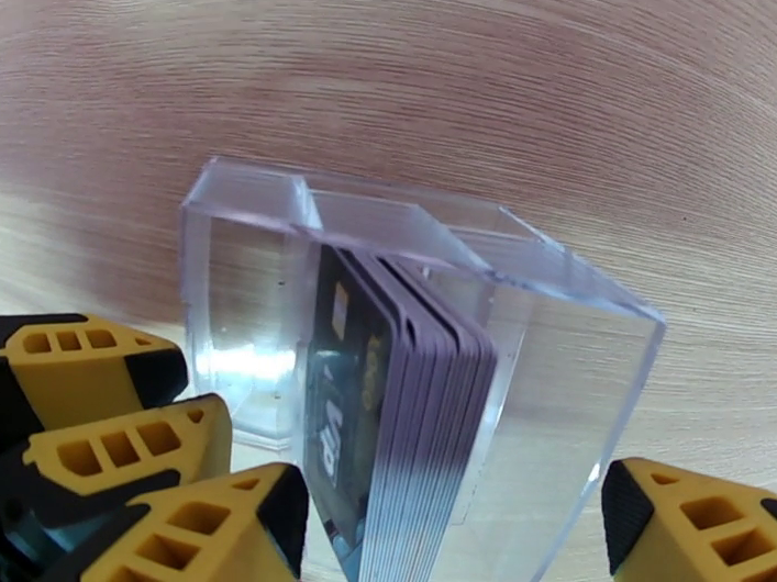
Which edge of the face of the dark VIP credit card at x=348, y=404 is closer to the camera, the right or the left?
Right.
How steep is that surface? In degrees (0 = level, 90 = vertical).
64 degrees.
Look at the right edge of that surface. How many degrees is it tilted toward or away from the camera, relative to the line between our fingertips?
59 degrees toward.
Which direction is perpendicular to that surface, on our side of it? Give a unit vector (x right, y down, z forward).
(-0.92, -0.01, -0.38)
